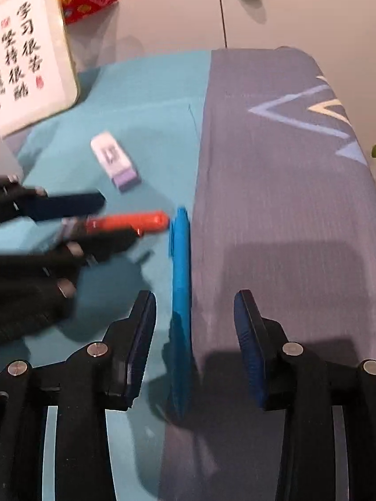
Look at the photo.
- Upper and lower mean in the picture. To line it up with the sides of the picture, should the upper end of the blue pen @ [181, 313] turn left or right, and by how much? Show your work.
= Ends: upper [182, 207]; lower [182, 418]
Result: 0°.
